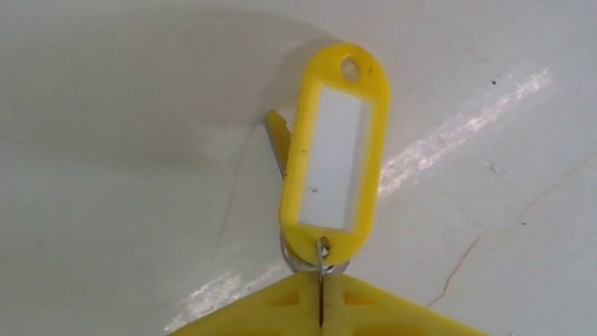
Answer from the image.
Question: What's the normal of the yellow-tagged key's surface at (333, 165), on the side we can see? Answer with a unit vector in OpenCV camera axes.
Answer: [0.24, 0.07, -0.97]

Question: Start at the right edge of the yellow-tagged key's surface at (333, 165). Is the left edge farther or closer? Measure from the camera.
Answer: closer

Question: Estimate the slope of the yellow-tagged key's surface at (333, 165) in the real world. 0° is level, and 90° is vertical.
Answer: 14°

